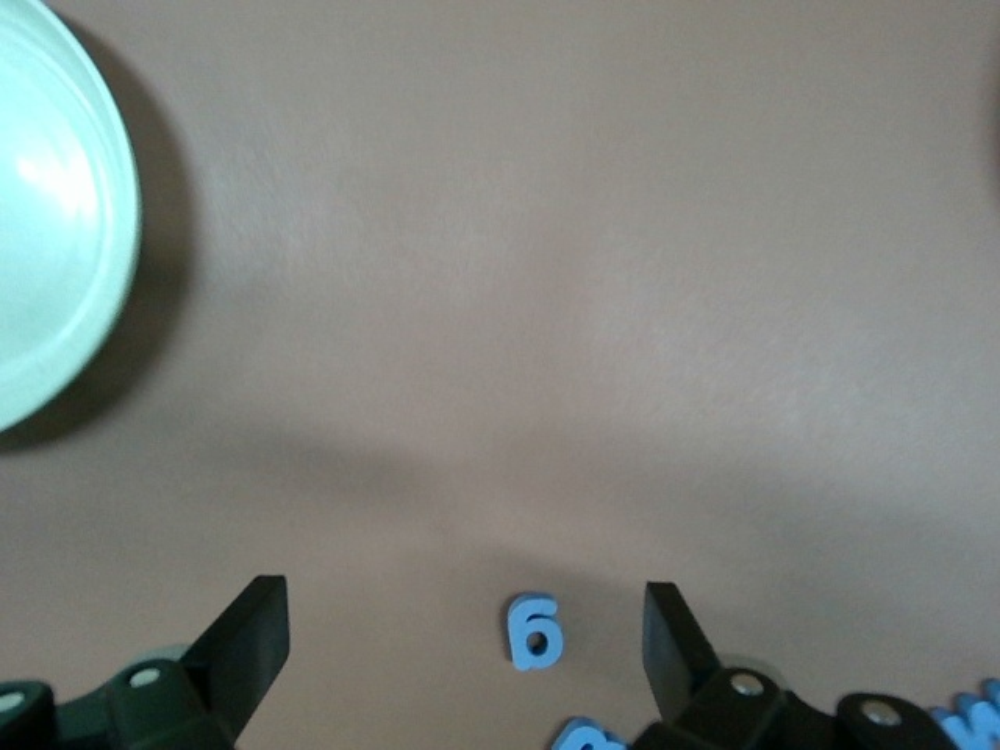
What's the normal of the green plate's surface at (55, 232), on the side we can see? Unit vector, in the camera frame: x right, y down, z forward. [-0.02, 0.04, -1.00]
